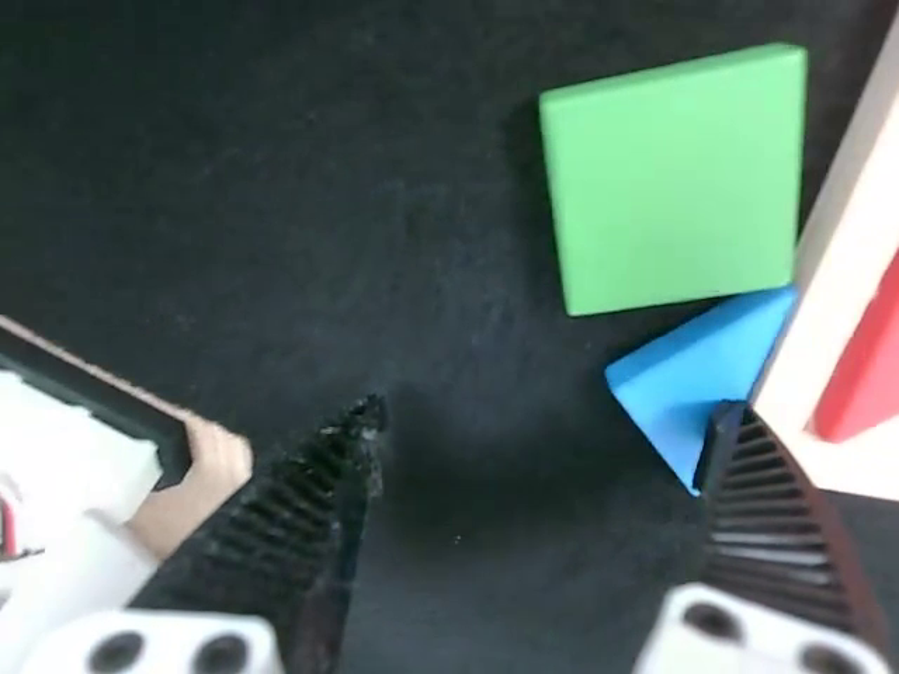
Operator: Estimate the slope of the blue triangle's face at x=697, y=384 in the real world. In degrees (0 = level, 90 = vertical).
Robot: 2 deg
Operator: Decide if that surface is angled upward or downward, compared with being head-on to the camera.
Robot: down
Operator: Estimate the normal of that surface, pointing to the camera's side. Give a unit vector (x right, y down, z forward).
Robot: x=-0.04, y=0.52, z=-0.86
